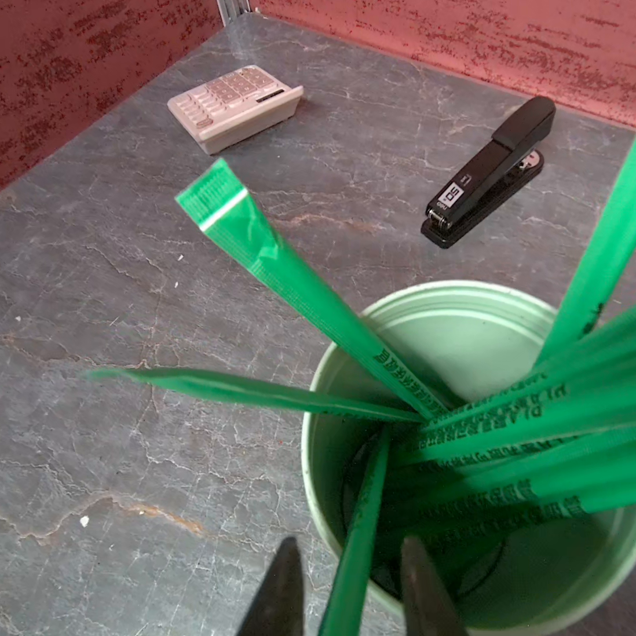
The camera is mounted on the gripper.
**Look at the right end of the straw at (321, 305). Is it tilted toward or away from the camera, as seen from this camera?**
away

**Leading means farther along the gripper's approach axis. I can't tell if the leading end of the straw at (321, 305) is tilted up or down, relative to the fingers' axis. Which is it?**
down

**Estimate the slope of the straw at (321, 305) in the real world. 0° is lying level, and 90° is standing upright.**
58 degrees

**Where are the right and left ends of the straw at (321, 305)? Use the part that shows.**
(441, 416) and (188, 182)

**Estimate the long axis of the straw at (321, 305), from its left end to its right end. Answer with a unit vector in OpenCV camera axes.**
[0.62, 0.52, 0.59]

